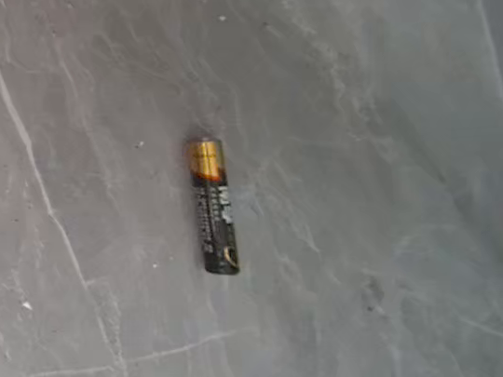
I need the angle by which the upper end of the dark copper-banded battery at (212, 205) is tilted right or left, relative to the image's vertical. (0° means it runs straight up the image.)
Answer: left by 8°
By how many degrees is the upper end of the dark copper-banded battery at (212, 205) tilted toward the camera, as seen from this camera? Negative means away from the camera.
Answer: 7
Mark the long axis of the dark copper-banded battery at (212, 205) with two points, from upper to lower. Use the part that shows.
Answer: (203, 139) and (222, 273)
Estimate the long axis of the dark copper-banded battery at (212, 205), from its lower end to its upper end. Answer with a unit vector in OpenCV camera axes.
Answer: (-0.08, -0.99, -0.11)
